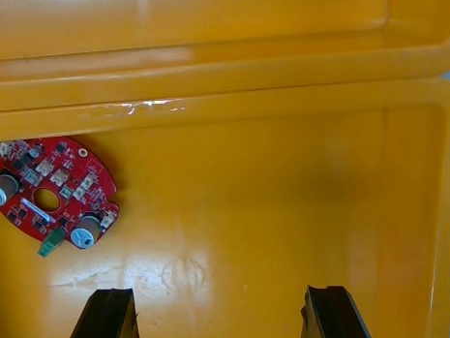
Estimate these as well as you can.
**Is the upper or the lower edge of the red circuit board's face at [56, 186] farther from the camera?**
the lower edge

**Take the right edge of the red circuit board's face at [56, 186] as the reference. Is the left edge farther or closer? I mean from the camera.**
farther

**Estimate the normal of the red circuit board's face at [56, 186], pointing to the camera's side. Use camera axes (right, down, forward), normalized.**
(-0.09, 0.48, -0.87)

